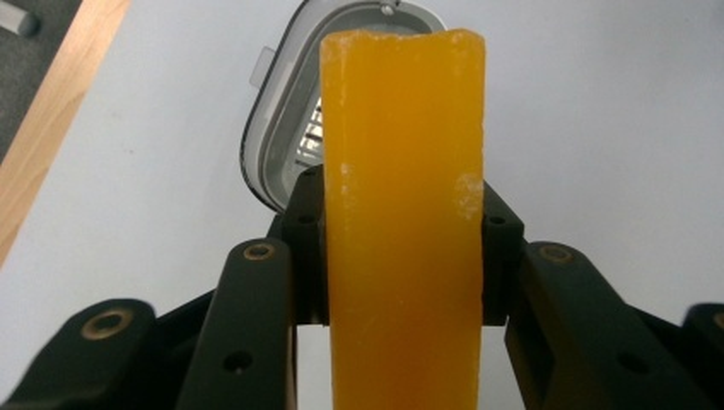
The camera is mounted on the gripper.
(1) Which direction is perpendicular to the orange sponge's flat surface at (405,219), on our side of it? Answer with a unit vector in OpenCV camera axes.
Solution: x=0.03, y=0.09, z=-1.00
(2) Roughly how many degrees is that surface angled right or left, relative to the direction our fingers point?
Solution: 2 degrees right.
